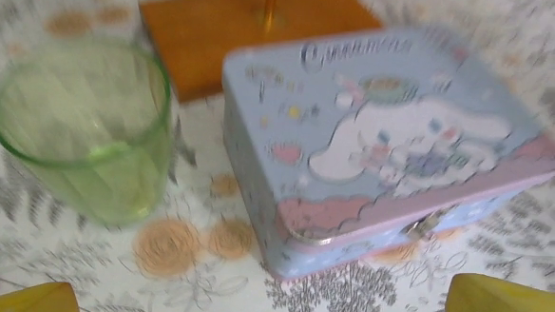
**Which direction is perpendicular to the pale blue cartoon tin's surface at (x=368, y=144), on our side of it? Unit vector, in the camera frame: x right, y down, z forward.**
[0.14, -0.56, -0.82]

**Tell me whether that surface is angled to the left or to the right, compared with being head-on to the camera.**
to the right

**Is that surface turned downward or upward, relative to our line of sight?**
upward

